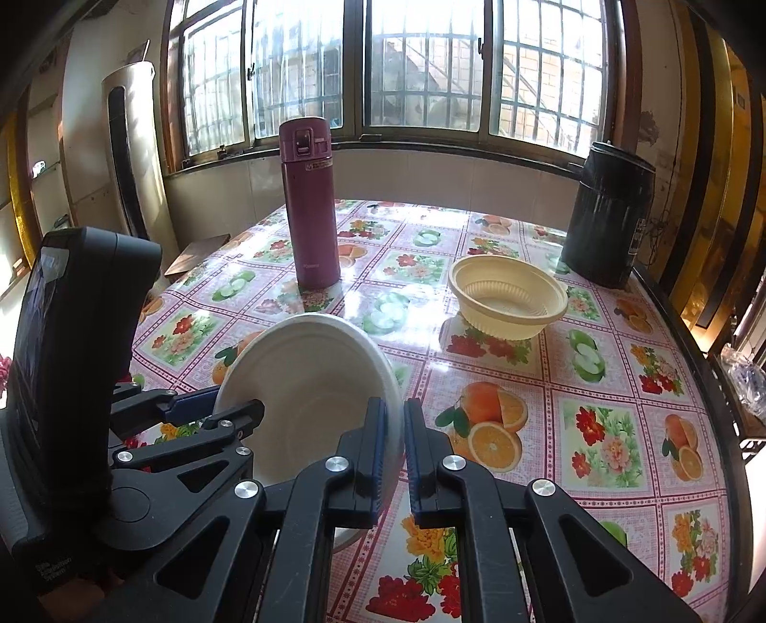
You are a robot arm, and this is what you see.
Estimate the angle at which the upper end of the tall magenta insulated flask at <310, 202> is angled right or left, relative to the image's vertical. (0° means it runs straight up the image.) Left by 5°.
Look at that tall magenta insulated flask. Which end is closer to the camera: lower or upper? Upper.
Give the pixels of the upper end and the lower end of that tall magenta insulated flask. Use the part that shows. <306, 117> and <319, 288>
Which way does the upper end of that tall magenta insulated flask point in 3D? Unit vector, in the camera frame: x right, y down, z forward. [0.02, -0.78, -0.63]
